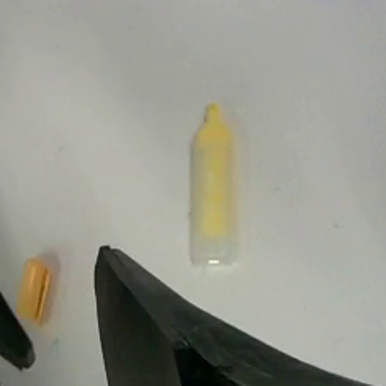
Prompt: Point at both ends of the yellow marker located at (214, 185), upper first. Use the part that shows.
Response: (214, 105) and (213, 264)

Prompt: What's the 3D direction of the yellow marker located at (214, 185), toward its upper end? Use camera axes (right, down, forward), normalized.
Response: x=0.02, y=-0.96, z=0.29

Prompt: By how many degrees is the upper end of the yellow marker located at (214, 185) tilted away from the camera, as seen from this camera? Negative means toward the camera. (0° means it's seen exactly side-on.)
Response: 18

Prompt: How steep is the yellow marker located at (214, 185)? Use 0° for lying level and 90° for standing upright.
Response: 1 degree.

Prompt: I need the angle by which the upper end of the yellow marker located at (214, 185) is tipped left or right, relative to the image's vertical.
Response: 0 degrees.

